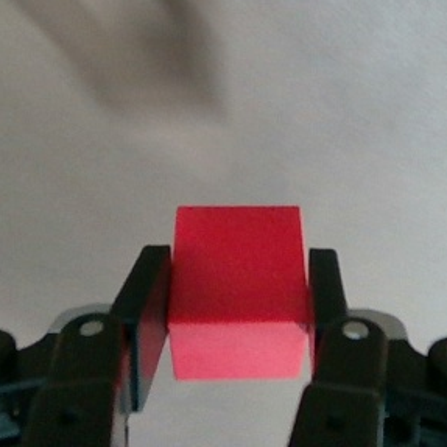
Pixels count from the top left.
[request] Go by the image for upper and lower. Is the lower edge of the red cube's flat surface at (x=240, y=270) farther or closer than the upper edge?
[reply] closer
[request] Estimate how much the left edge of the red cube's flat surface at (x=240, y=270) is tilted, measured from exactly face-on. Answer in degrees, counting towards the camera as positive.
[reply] 0
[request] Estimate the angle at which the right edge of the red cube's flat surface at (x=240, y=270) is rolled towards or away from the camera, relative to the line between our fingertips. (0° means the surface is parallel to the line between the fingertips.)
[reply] away from the camera by 3°
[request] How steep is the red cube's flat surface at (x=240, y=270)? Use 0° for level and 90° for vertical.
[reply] 81°
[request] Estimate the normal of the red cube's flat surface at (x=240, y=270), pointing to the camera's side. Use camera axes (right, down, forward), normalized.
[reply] (-0.03, -0.54, -0.84)
